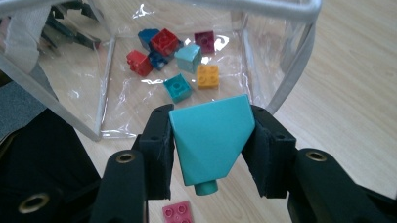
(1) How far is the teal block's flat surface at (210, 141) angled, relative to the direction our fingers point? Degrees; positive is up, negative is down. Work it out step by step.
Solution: Normal (right, down, forward): x=0.03, y=-0.11, z=-0.99
Fingers: x=-0.05, y=-0.33, z=0.94
Result: 26
